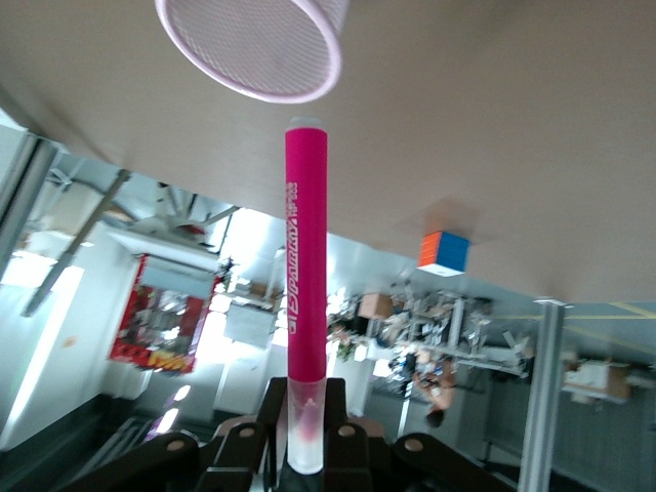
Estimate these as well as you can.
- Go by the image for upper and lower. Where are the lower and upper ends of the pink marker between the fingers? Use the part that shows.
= 305,474 and 307,118
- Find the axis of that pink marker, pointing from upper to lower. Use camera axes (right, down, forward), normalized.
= [-0.02, 0.98, 0.17]
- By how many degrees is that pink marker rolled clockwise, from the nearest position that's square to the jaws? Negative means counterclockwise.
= 2
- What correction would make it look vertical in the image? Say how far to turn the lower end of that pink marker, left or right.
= 0 degrees
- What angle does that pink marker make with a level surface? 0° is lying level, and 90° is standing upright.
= 63 degrees
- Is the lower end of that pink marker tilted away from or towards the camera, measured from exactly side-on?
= away
